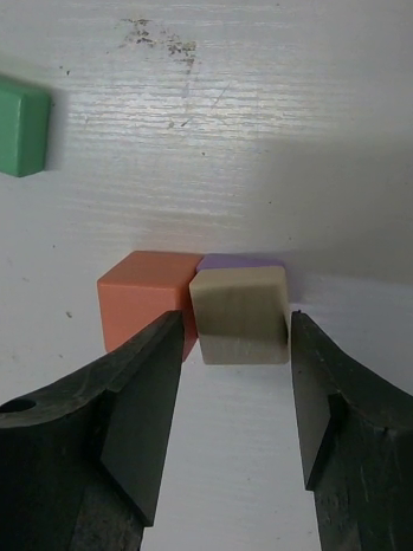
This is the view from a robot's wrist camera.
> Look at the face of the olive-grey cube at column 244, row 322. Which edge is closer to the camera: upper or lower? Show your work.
Normal (right, down, forward): x=-0.14, y=0.33, z=-0.93
Result: Upper.
